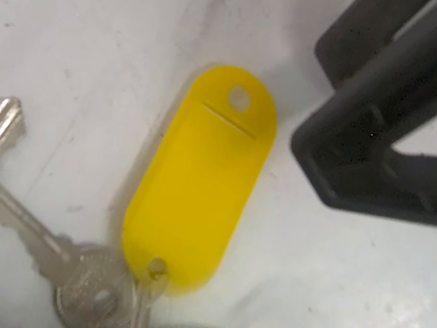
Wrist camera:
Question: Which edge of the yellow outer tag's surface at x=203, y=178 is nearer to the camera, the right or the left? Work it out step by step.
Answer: Normal (right, down, forward): (0.30, -0.07, -0.95)
Result: Left.

